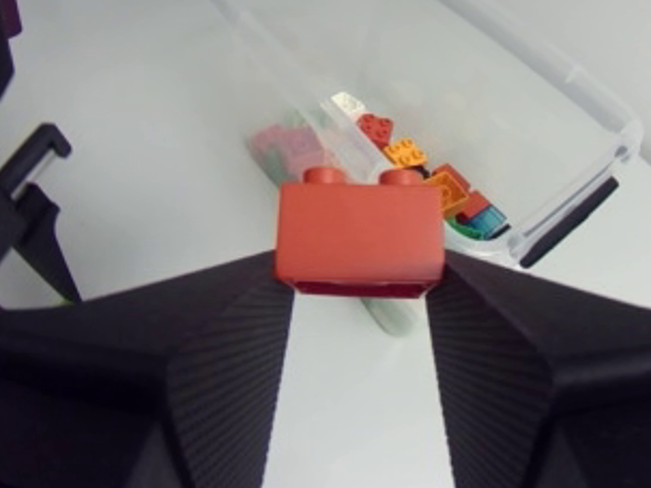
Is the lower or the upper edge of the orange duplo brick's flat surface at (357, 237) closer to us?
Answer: lower
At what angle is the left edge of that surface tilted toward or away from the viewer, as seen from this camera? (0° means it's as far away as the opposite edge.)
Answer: away by 3 deg
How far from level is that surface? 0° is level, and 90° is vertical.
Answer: 24 deg
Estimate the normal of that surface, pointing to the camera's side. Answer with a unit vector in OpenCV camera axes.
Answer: (-0.11, -0.17, -0.98)
